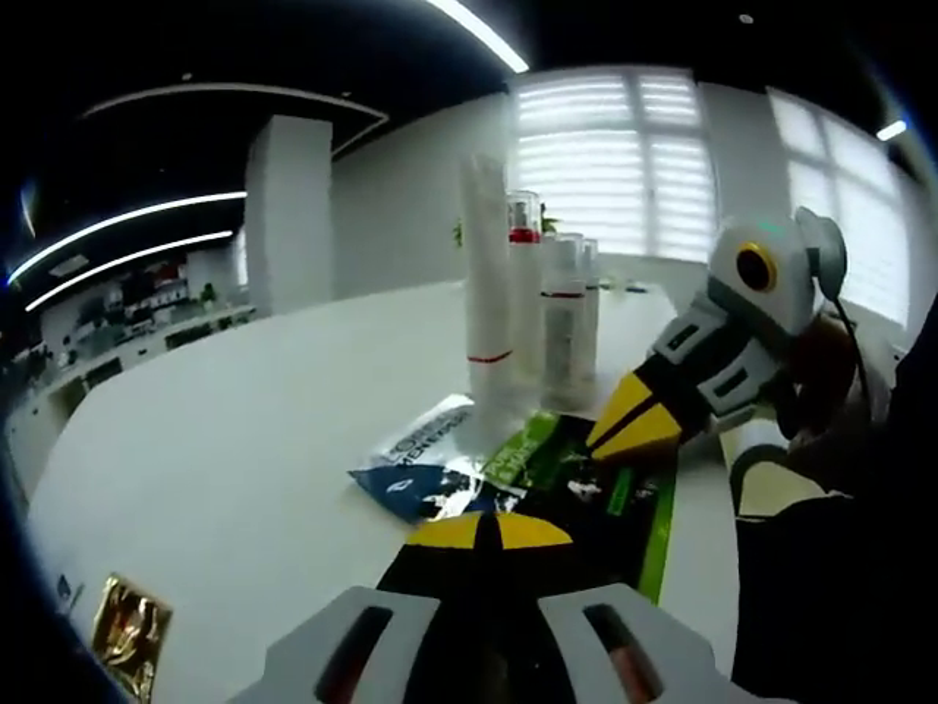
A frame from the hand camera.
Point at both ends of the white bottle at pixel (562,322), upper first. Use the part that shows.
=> (561,235) and (559,410)
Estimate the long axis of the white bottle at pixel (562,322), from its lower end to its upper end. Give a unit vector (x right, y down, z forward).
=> x=-0.06, y=-0.96, z=-0.26
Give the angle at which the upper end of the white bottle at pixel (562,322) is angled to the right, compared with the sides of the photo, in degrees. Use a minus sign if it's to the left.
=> 1
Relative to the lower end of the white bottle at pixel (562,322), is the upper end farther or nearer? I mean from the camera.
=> Nearer.
